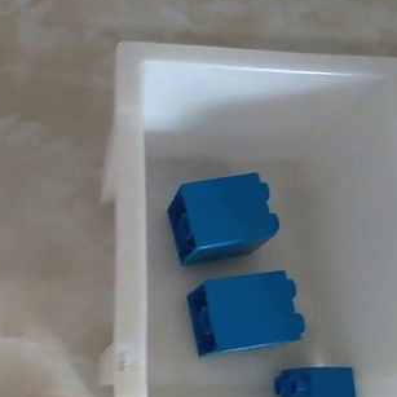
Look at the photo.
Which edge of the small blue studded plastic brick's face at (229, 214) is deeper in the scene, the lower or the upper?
The upper edge.
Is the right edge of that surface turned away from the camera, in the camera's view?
Yes.
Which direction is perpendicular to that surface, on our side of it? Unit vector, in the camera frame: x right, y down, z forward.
x=0.25, y=-0.36, z=-0.90
